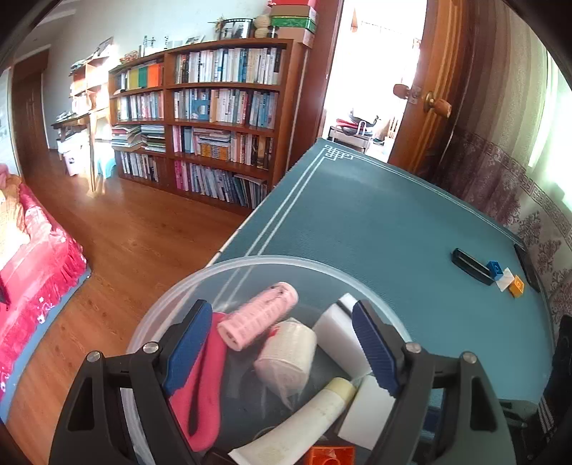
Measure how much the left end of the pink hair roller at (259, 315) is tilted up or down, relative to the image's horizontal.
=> 38° down.
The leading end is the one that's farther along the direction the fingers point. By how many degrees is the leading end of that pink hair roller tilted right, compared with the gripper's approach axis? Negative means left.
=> 40
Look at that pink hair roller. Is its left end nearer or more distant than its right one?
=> Nearer.
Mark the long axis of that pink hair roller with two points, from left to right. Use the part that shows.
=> (224, 341) and (293, 287)
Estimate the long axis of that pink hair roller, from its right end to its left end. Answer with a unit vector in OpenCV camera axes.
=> [-0.62, 0.33, -0.71]
